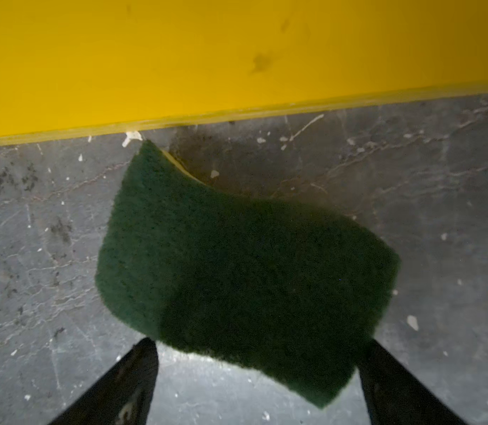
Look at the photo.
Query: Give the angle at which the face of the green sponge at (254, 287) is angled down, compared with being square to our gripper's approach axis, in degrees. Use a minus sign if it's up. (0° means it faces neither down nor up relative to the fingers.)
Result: -23
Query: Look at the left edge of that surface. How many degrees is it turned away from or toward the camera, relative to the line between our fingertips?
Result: Away by 9°
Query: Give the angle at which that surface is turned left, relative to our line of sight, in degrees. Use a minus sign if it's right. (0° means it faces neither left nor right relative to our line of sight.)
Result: 9
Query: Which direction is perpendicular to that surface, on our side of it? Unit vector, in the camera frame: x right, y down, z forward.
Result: [-0.20, 0.06, -0.98]
